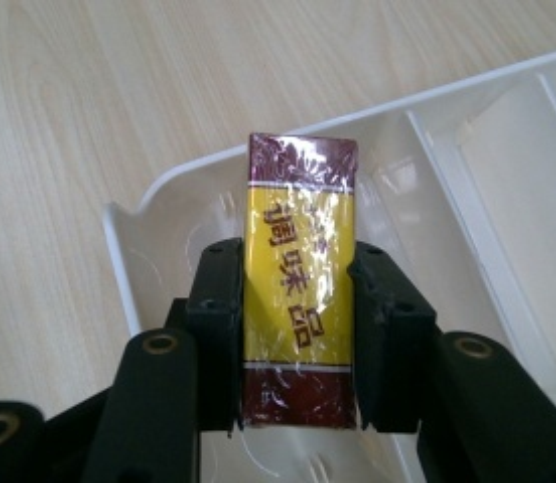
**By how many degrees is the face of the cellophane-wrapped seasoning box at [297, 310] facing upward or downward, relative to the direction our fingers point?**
31° up.

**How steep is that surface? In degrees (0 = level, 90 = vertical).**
2°.

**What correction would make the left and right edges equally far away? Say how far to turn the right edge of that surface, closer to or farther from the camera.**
Turn it 7° closer to the camera.

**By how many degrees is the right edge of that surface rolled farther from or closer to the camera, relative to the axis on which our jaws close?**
0°.

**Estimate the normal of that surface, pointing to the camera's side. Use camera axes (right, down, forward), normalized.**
[0.08, -0.23, -0.97]

